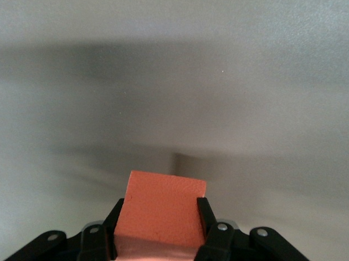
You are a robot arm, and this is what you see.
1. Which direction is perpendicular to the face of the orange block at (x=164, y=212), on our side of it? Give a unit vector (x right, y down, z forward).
[0.09, -0.82, -0.56]
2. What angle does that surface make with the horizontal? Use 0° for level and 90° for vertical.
78 degrees
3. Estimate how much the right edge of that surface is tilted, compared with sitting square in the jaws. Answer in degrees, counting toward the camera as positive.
-6
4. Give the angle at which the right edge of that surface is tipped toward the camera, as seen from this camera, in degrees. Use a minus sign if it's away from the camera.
-4
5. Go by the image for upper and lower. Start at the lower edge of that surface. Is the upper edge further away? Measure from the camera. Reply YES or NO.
YES
